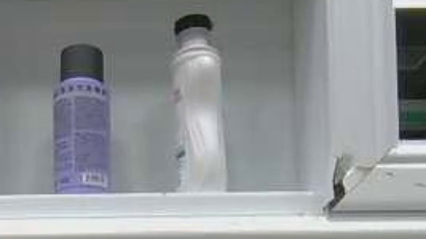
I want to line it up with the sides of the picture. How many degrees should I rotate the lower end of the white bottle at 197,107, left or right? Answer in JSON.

{"turn": "left", "degrees": 4}

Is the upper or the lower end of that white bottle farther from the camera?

Upper.

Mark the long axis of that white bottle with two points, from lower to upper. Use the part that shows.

203,192 and 191,14

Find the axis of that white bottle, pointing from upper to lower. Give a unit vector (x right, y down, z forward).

(0.08, 0.92, -0.39)

